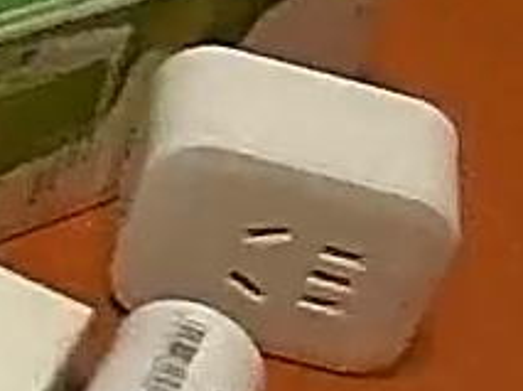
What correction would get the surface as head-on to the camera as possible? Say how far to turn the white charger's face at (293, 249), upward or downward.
turn it upward by 42 degrees
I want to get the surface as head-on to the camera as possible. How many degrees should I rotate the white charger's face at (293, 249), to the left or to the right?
turn it to the right by 1 degree
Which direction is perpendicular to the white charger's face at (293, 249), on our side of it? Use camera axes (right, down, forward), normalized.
[-0.03, 0.65, -0.76]
